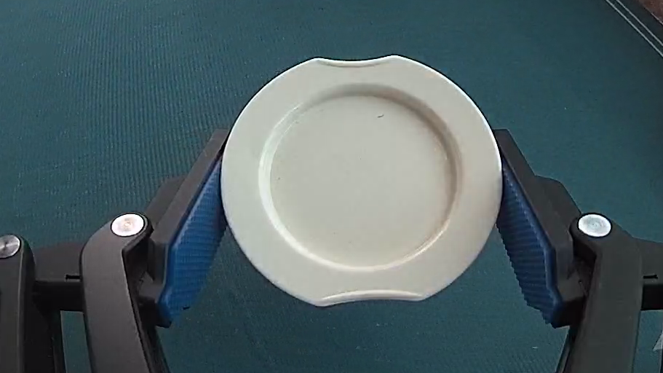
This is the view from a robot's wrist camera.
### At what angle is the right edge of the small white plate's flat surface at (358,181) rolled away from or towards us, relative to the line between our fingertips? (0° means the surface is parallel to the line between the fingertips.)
3° away from us

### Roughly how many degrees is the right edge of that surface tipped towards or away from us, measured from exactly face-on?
3° away from us

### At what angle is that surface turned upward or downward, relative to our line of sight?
18° upward

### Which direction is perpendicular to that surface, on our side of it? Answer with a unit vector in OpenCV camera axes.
x=0.00, y=-0.30, z=-0.96

